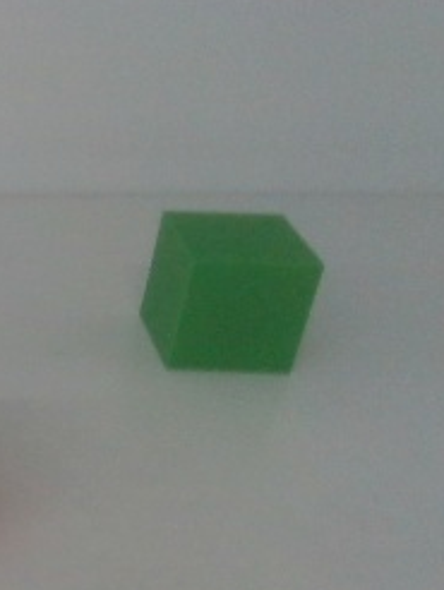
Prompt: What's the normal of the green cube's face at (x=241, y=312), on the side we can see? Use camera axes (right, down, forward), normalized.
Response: x=0.19, y=0.41, z=-0.89

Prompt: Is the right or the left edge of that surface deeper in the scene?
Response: right

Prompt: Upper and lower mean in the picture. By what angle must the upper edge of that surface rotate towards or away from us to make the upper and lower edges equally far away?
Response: turn it 25° away from us

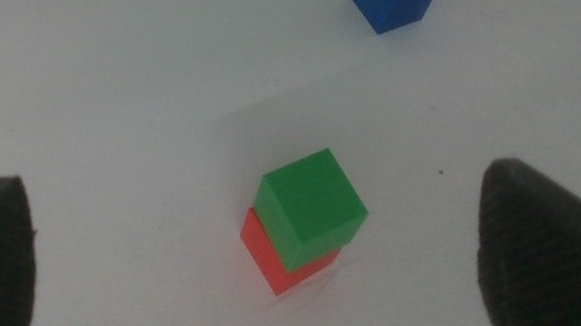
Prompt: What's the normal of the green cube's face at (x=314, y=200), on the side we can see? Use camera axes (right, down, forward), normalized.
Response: x=0.18, y=-0.41, z=-0.89

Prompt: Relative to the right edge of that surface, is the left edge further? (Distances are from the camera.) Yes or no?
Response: no

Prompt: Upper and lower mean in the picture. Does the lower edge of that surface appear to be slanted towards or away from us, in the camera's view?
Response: towards

